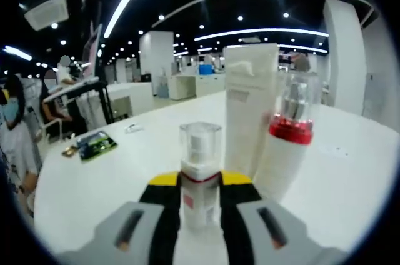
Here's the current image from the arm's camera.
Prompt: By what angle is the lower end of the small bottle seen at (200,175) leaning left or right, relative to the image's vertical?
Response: left by 2 deg

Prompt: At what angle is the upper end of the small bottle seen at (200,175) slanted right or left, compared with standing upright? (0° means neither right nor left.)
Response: right by 5 deg

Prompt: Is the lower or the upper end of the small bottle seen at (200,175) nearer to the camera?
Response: upper

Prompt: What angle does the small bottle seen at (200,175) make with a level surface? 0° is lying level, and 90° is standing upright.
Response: 76 deg

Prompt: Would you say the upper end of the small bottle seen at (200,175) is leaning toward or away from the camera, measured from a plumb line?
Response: away

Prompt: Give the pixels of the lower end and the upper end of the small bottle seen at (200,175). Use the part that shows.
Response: (197,228) and (202,122)

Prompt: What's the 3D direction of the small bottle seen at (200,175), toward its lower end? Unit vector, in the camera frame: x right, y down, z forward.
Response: [-0.03, 0.97, 0.25]

